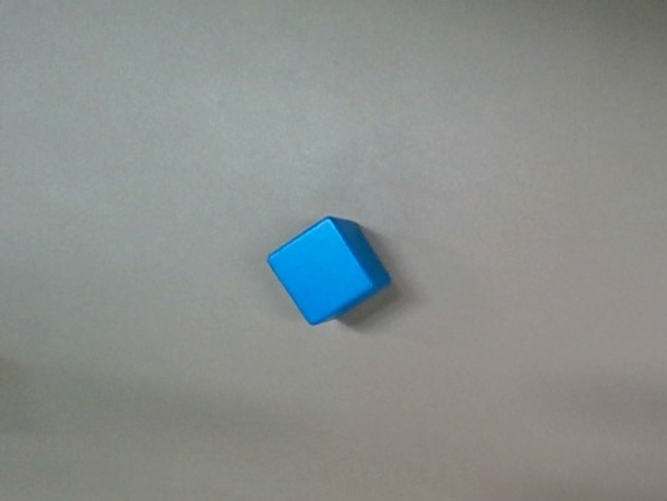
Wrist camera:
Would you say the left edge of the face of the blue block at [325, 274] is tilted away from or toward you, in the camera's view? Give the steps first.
Normal (right, down, forward): (-0.27, 0.00, -0.96)
Result: away
